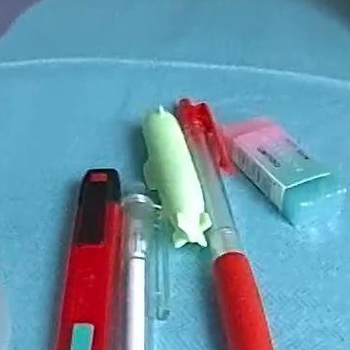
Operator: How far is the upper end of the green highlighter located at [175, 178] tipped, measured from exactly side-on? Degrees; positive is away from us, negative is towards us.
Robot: 42
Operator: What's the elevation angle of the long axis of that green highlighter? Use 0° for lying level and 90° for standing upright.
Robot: 8 deg
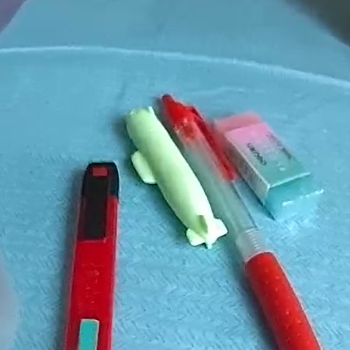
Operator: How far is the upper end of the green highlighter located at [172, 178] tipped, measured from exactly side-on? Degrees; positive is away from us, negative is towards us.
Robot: 37
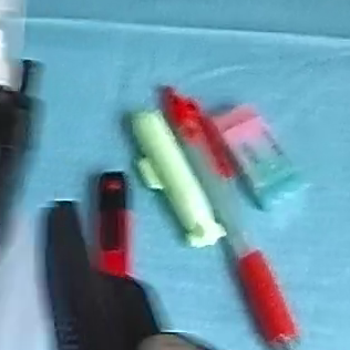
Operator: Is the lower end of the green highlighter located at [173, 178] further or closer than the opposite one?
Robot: closer
